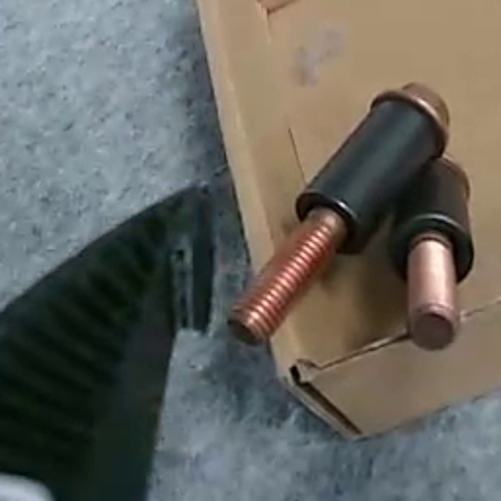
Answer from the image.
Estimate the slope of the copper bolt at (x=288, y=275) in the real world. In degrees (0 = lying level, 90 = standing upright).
18 degrees
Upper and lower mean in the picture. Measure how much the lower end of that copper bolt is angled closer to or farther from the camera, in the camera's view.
Closer by 30 degrees
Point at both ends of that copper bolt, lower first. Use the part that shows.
(x=236, y=337) and (x=338, y=215)
